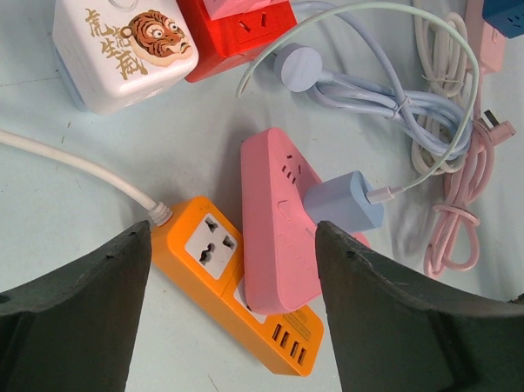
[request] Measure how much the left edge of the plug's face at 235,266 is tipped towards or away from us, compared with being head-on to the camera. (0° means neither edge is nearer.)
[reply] 39° towards us
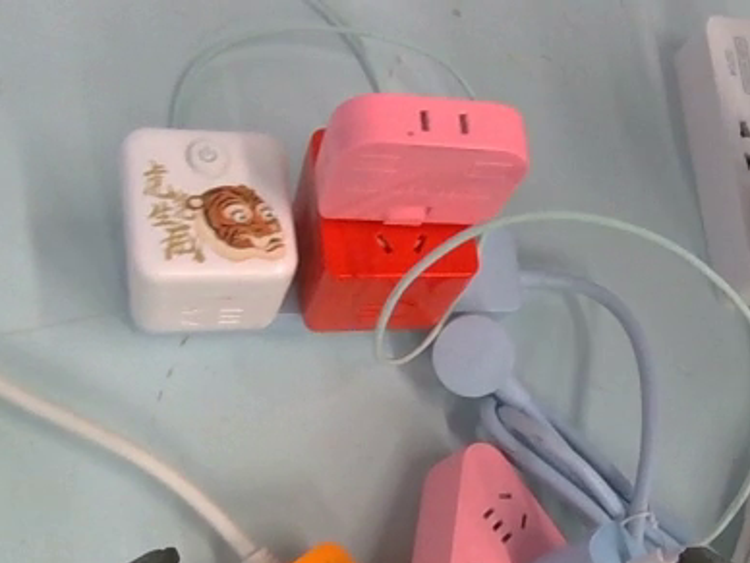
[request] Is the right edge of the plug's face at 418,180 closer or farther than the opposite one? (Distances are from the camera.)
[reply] farther
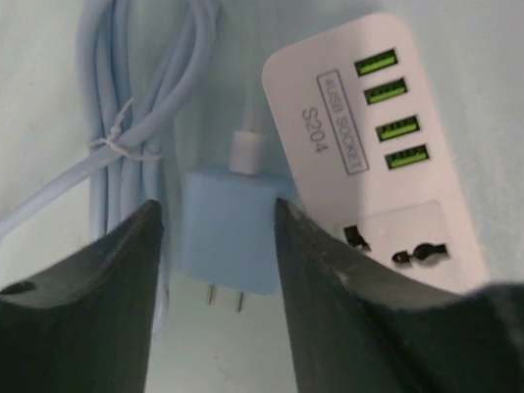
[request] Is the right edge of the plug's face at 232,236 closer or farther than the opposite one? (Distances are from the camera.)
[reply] closer
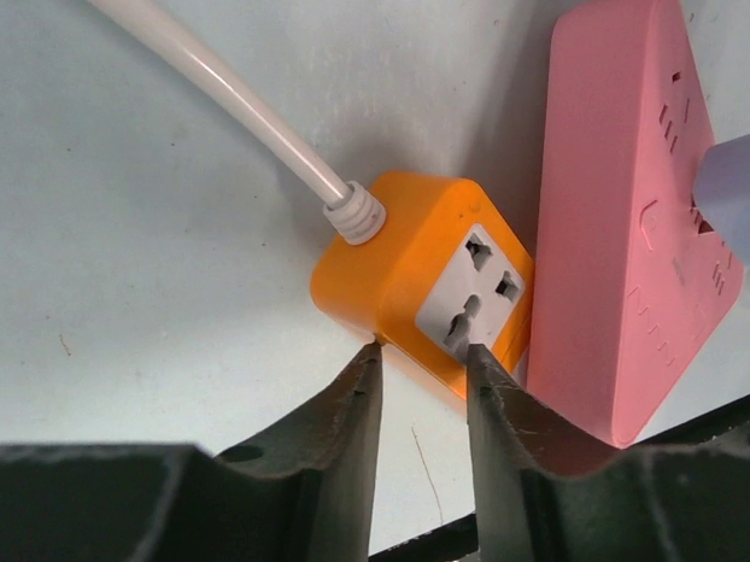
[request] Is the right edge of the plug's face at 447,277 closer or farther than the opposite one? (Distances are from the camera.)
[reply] farther
